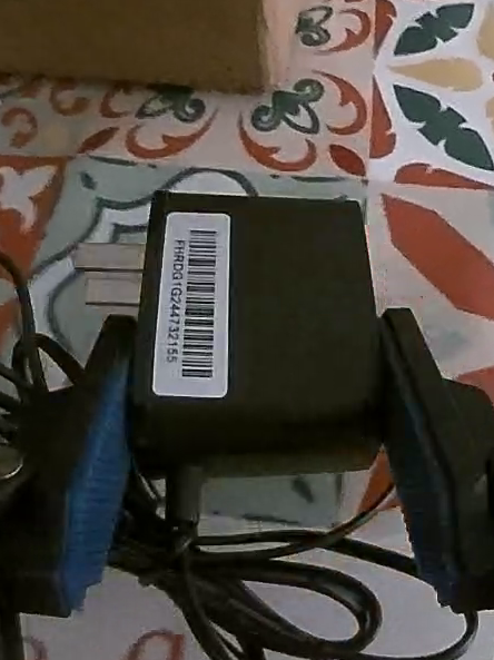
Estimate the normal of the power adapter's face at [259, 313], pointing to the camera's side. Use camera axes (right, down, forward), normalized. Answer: x=0.03, y=-0.48, z=-0.87
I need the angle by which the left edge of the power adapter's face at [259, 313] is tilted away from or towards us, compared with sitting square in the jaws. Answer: towards by 2°
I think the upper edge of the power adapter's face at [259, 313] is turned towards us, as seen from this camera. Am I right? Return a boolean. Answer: false
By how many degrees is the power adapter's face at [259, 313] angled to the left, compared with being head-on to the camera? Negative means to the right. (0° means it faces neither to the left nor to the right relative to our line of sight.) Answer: -3
